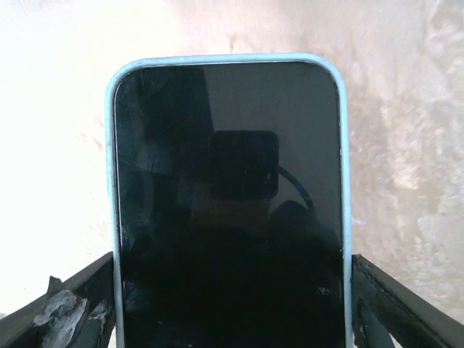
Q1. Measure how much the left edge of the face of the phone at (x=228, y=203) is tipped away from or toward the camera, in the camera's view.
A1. away from the camera by 1°

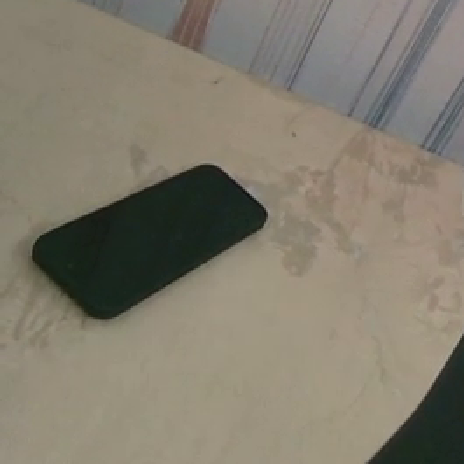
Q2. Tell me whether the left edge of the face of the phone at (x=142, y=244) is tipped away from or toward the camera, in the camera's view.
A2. toward the camera

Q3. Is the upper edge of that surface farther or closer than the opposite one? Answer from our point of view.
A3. farther

